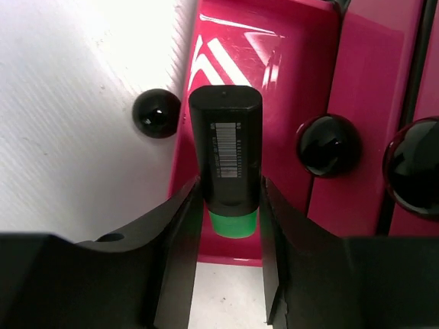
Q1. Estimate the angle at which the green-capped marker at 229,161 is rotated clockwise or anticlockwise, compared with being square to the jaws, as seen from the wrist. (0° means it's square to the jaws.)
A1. 0 deg

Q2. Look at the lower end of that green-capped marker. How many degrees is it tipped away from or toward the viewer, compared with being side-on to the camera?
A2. away from the viewer by 50 deg

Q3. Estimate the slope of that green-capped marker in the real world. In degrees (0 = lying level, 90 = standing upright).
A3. 35 deg

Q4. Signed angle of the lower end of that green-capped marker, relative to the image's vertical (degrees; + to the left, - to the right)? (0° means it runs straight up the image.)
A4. -3

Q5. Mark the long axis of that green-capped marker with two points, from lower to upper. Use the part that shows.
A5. 233,238 and 225,85

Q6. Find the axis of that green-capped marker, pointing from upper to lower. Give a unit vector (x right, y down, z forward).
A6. (0.06, 0.68, 0.73)

